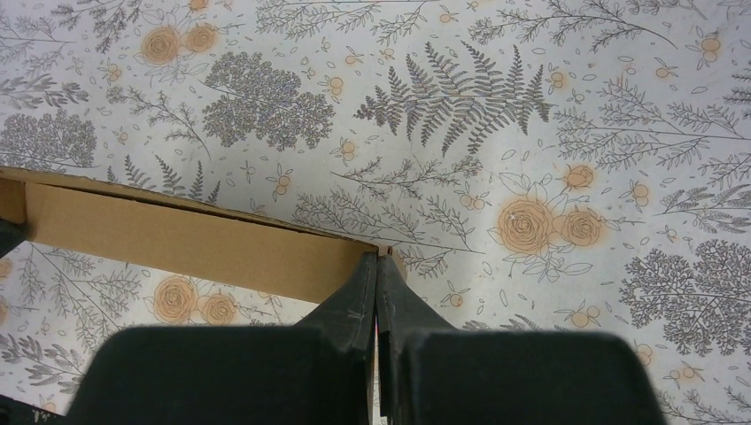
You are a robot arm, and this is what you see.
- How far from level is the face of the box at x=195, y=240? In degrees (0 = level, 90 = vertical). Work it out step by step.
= Normal (right, down, forward): (-0.19, 0.07, -0.98)
Up: (-0.13, -0.17, -0.98)
Result: 14 degrees
